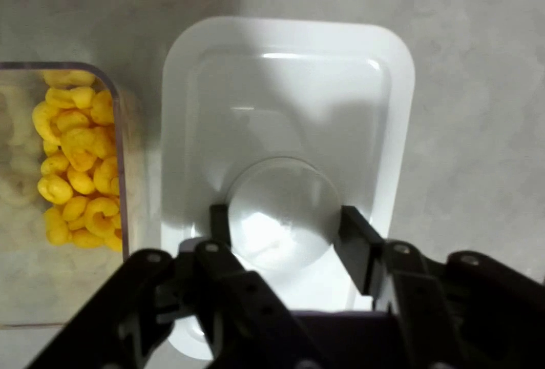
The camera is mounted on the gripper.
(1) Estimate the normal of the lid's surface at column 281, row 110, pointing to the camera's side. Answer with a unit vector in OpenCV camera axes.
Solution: x=0.17, y=0.31, z=-0.93
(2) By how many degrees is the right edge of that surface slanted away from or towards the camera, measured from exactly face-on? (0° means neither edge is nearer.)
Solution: away by 11°
